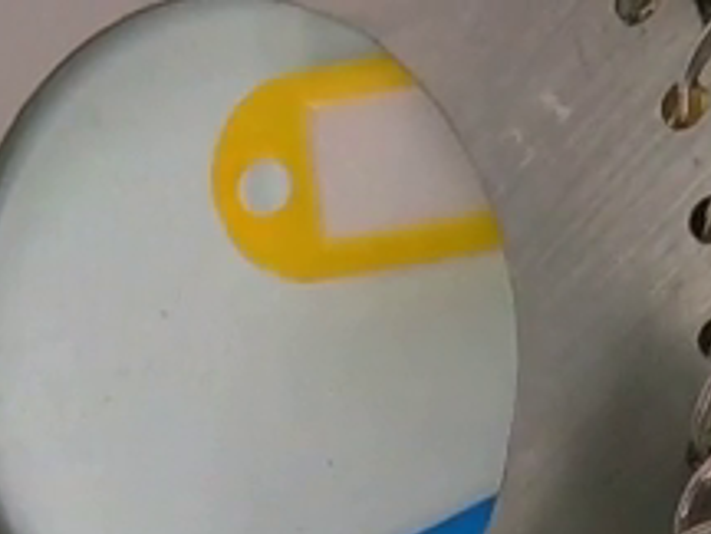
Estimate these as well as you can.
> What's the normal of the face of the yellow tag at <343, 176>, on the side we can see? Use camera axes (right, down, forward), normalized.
(-0.41, -0.08, -0.91)
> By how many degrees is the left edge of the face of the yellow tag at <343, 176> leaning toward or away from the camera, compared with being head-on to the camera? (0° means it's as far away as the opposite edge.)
Away by 25 degrees.
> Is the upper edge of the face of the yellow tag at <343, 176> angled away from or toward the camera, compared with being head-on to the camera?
Away.
